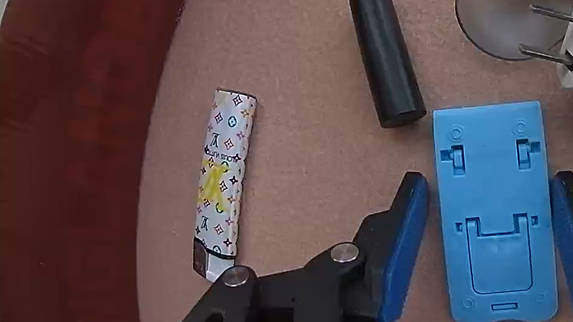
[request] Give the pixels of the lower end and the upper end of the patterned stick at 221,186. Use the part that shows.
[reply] 215,282 and 238,91
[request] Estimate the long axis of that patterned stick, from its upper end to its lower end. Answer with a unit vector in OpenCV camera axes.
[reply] x=-0.19, y=0.98, z=0.05
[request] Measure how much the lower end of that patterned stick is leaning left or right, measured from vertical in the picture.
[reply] 7° left
